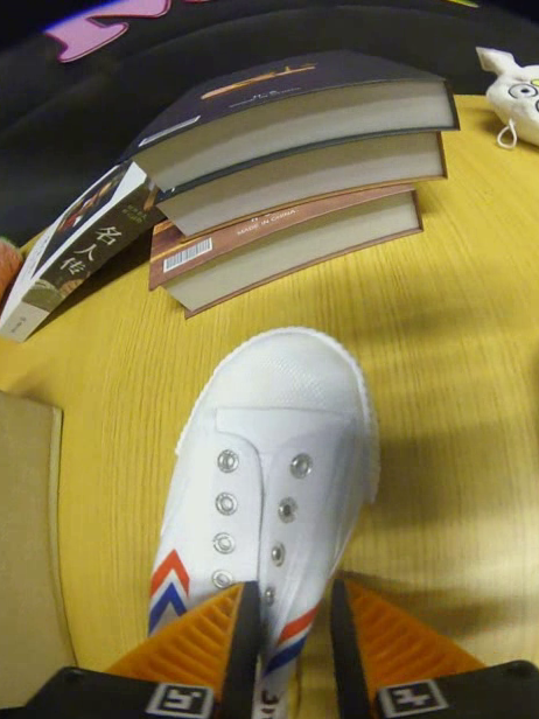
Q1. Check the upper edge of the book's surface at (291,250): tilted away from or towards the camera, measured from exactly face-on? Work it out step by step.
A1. Normal (right, down, forward): (0.16, 0.76, -0.63)
Result: Towards

